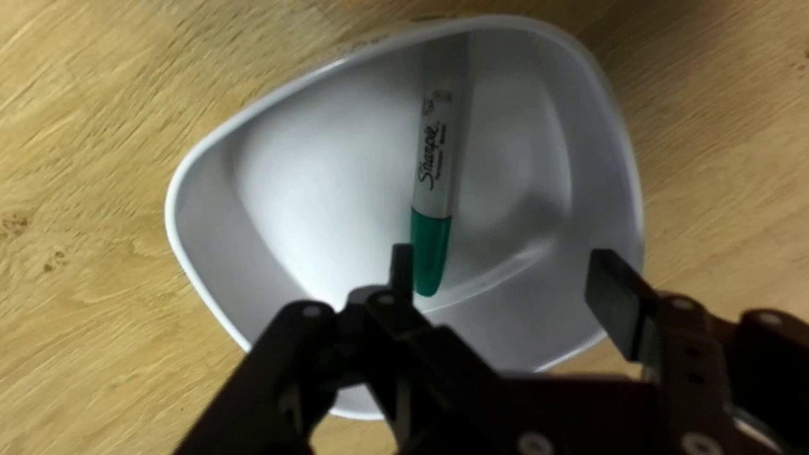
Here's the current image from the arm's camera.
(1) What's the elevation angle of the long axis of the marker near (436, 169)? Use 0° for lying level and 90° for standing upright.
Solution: 5°.
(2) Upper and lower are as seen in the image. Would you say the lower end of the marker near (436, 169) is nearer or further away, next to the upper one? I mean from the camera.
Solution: Further away.
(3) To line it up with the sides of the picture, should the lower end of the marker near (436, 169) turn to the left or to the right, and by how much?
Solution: Turn it right by 6°.
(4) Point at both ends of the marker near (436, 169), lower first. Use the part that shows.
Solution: (423, 295) and (449, 33)
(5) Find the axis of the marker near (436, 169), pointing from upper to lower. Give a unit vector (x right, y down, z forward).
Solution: (-0.07, 0.90, 0.43)
